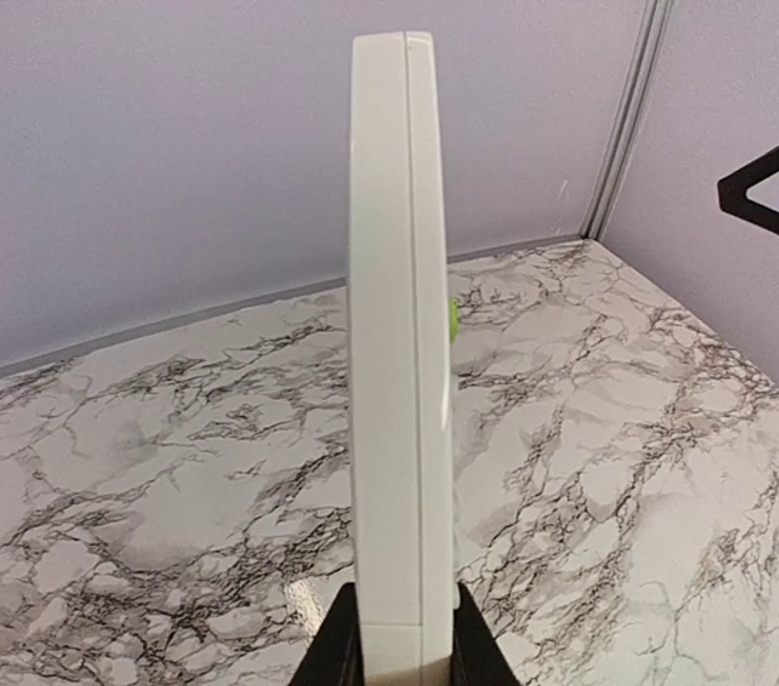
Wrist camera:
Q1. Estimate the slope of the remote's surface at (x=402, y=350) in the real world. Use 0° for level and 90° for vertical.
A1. 45 degrees.

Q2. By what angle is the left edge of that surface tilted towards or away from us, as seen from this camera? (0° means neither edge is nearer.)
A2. Towards by 2 degrees.

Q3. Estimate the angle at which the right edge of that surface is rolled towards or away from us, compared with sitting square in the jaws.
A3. Away by 3 degrees.

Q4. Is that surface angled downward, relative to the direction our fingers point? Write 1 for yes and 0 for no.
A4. 0

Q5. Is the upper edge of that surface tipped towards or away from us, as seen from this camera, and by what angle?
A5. Away by 5 degrees.

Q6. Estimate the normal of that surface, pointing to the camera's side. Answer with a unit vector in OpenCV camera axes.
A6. [0.01, -0.10, -1.00]

